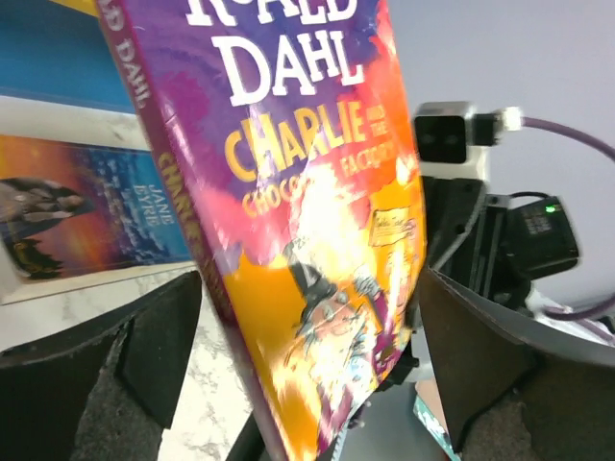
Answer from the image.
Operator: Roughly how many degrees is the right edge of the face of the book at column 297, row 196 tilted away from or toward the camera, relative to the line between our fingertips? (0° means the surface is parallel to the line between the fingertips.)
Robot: 44 deg away.
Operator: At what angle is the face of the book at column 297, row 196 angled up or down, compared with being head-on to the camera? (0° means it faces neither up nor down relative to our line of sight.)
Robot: 1 deg down.
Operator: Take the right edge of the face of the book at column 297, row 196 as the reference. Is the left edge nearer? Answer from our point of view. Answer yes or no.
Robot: Yes.
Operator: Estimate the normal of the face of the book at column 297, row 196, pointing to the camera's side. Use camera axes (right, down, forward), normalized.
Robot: x=0.69, y=0.07, z=-0.72
